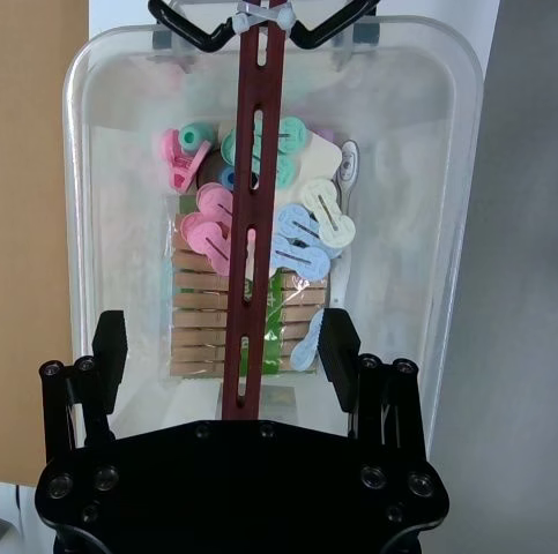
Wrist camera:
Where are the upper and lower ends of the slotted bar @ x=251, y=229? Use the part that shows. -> x=264, y=22 and x=238, y=419
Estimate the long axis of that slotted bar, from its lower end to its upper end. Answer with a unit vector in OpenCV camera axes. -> x=0.08, y=-0.96, z=-0.27
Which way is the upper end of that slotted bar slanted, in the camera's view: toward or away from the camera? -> Toward
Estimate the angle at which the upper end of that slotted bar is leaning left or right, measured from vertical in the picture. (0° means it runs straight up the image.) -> 4 degrees right
